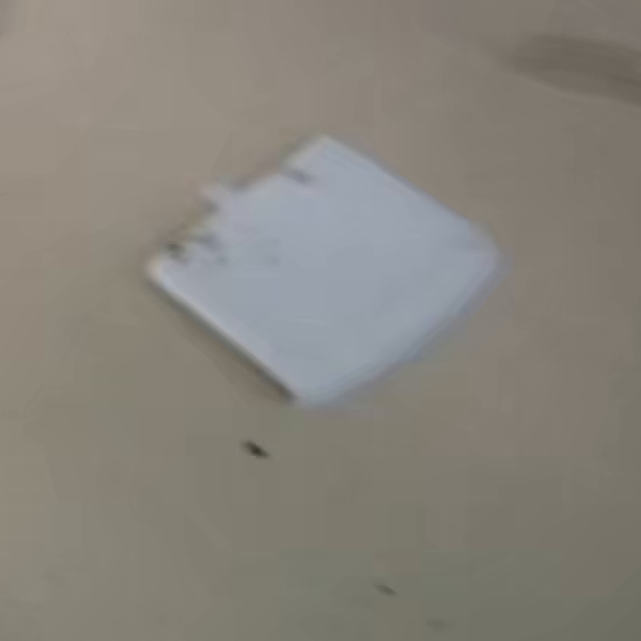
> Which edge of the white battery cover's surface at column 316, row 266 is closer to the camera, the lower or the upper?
lower
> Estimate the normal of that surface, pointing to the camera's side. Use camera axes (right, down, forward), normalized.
[0.46, -0.38, -0.80]
